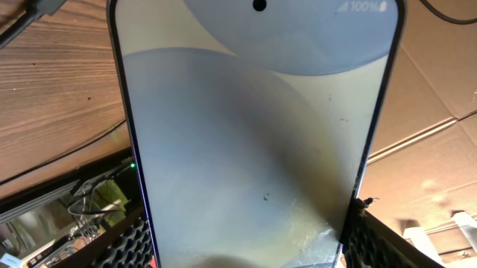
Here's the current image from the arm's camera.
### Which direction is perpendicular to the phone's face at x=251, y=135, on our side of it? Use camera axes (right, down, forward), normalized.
[-0.01, 0.39, -0.92]

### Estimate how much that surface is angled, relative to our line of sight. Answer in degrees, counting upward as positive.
-23

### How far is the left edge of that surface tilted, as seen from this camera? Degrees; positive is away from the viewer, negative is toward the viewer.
-3

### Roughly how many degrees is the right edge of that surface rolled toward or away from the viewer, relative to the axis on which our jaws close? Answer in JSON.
{"direction": "none", "degrees": 0}

